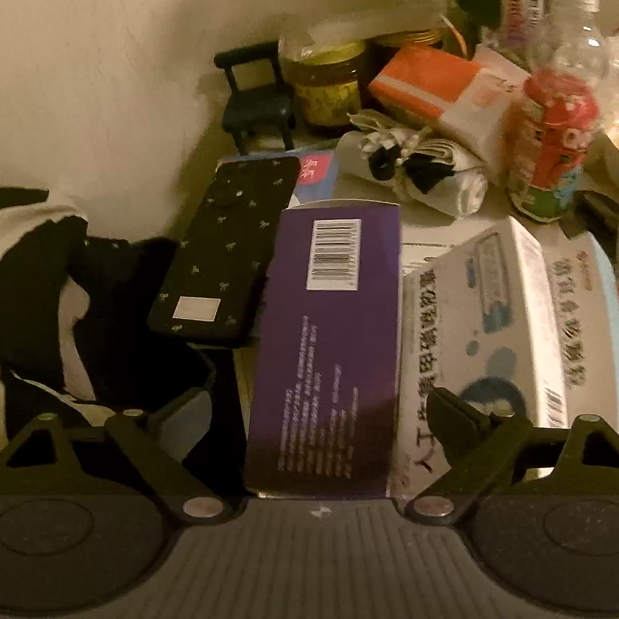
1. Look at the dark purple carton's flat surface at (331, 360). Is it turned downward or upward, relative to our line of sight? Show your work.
Normal (right, down, forward): x=-0.23, y=-0.35, z=-0.91
Result: up
